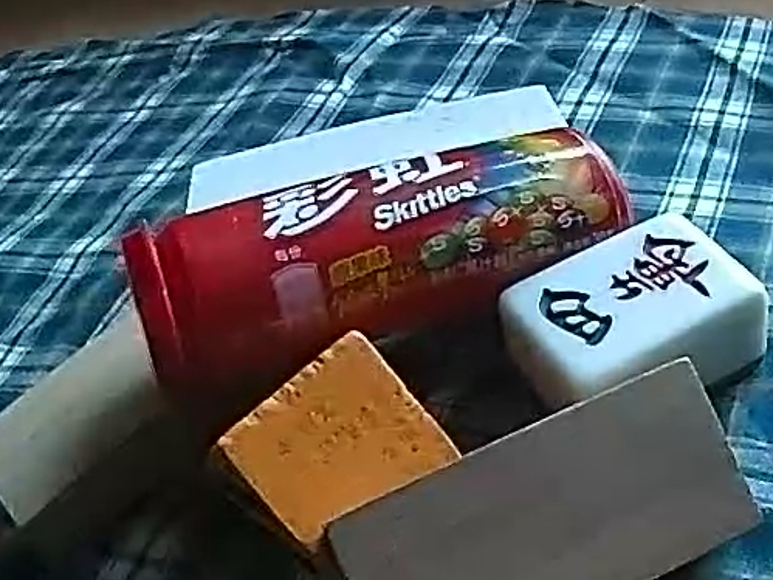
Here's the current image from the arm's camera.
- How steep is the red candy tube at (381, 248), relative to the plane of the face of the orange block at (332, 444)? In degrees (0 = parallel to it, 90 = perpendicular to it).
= 8°
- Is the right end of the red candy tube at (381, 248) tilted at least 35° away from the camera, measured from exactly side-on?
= no
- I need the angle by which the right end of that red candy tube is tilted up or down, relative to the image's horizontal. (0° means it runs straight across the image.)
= 19° up
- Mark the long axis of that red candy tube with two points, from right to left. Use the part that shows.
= (623, 173) and (144, 336)
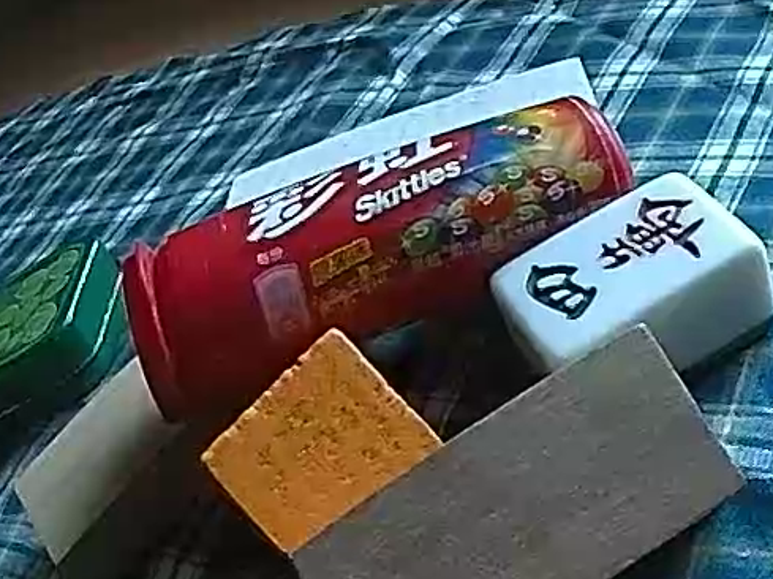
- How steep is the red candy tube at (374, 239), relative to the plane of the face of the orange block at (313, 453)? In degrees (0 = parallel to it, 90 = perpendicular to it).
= 7°
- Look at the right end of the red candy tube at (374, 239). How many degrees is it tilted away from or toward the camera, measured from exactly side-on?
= 8° away
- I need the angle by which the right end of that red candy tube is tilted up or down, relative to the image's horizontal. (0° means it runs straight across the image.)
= 25° up
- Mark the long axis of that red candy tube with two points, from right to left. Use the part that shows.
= (622, 139) and (138, 361)
